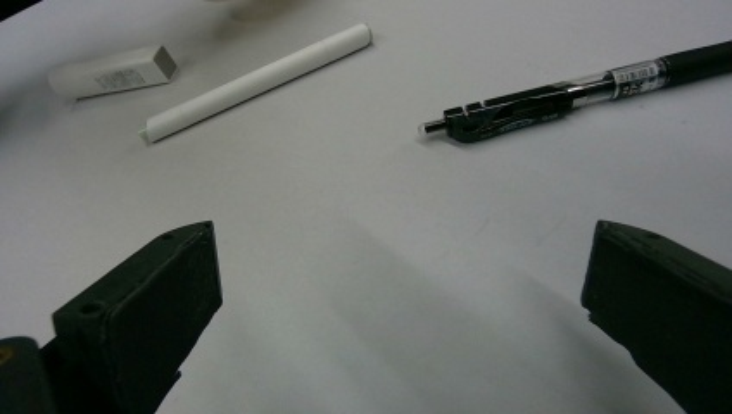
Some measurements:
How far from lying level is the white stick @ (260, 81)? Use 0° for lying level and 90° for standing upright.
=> 0 degrees.
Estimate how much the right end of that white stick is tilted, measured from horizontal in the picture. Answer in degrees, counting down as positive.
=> -24
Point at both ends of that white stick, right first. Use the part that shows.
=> (372, 31) and (140, 135)
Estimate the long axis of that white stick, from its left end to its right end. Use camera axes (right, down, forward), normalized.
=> x=0.91, y=-0.41, z=0.01
